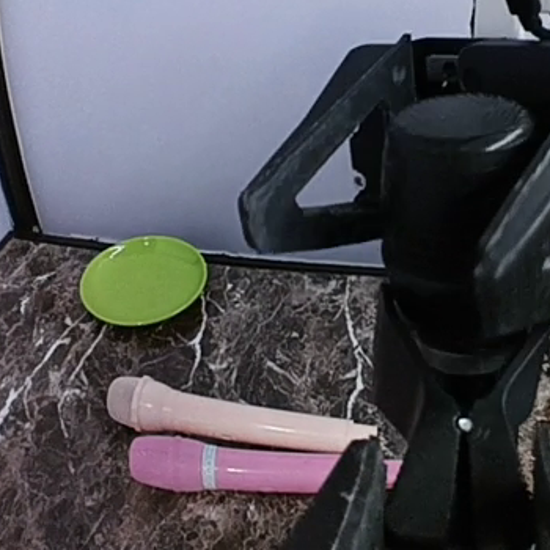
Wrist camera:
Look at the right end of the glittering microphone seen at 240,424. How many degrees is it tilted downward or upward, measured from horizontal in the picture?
10 degrees downward.
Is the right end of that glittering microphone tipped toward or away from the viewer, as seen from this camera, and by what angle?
11 degrees toward the viewer.
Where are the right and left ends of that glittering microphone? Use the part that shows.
375,441 and 107,396
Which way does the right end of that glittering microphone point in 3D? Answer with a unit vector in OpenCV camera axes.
(0.98, 0.13, -0.15)
